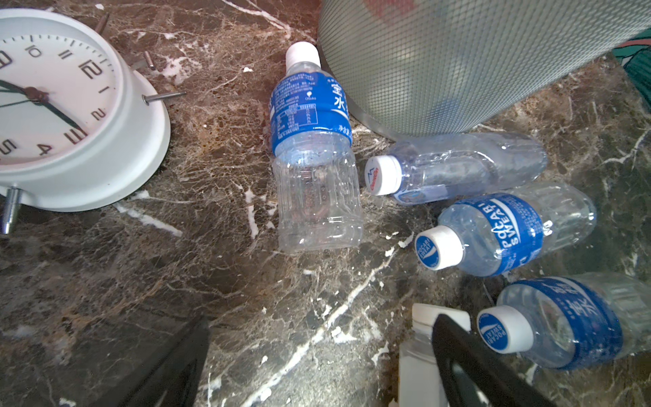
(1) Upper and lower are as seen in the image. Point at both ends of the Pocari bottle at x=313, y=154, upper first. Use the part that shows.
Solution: x=295, y=43 and x=328, y=251
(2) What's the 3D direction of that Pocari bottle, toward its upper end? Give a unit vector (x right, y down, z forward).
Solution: [-0.17, -0.98, 0.11]
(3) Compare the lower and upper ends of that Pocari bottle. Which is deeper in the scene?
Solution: The upper end.
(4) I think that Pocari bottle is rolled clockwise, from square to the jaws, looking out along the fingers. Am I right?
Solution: No.
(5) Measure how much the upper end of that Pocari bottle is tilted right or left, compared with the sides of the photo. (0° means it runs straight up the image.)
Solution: 9° left.
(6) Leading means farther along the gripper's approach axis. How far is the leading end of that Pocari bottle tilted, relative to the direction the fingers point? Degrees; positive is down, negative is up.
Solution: -55
